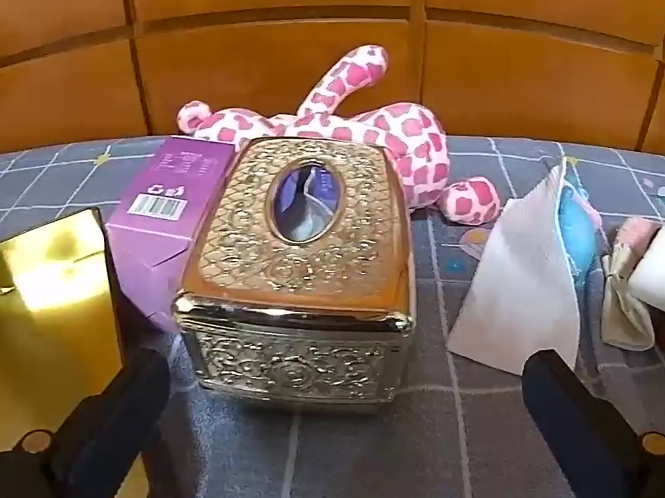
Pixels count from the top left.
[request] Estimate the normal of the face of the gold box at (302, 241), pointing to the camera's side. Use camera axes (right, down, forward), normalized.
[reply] [0.01, -0.71, -0.71]
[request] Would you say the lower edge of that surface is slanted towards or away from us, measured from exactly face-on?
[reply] Towards us
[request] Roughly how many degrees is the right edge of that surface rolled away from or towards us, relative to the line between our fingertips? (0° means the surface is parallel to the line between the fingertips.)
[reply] Away from us by 1 degree
